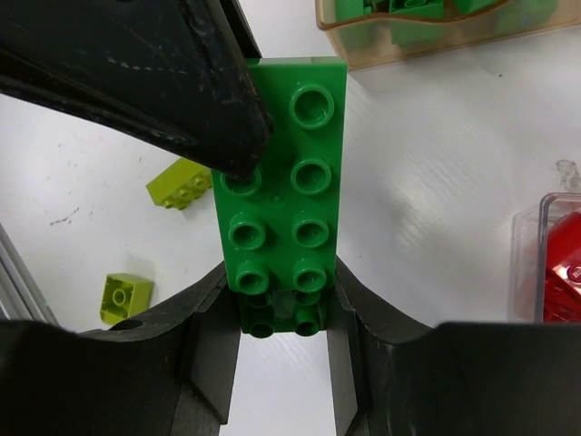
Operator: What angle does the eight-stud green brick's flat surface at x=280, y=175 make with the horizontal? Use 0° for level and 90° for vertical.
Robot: 43°
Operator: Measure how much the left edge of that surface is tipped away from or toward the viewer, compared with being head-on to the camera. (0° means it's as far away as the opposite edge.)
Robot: 0°
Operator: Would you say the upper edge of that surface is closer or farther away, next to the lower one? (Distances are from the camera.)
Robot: closer
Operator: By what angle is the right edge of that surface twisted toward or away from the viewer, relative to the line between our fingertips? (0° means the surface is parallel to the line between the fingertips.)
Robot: 3° away
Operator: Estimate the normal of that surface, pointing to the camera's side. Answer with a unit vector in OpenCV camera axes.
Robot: x=0.03, y=0.56, z=-0.83
